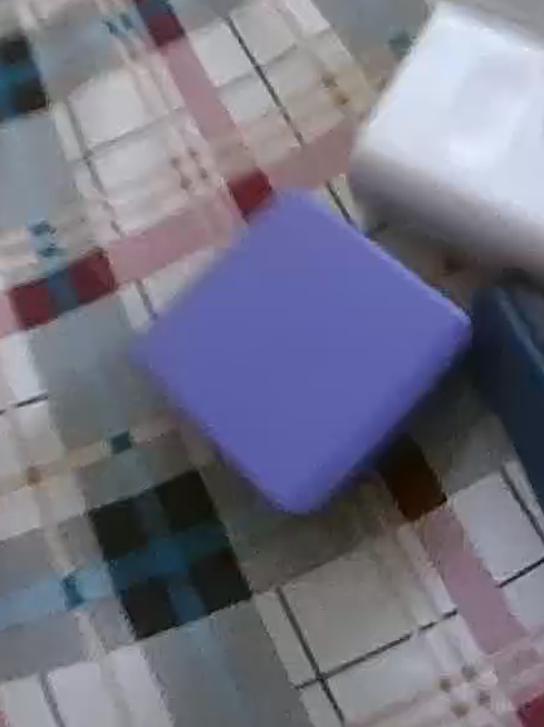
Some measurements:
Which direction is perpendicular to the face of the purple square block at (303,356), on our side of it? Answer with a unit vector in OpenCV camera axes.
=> x=-0.22, y=-0.22, z=-0.95
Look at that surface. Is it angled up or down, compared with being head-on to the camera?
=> up
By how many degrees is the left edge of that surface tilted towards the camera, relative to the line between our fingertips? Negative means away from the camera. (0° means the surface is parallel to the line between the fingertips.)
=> -18
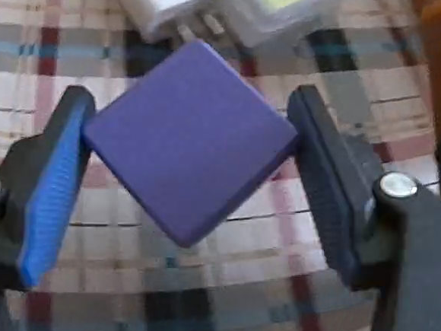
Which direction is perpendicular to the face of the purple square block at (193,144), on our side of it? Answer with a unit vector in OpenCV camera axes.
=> x=0.06, y=-0.24, z=-0.97
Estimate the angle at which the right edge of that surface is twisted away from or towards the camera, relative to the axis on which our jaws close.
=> 1° towards the camera
